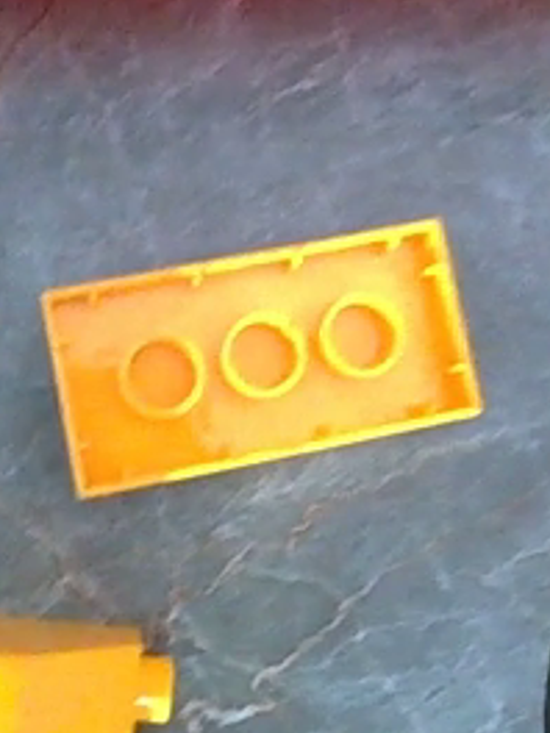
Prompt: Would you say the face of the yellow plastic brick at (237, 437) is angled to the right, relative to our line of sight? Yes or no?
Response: yes

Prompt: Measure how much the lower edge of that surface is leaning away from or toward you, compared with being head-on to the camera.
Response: toward by 3 degrees

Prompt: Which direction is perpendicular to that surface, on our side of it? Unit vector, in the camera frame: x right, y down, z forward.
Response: (0.18, -0.11, -0.98)

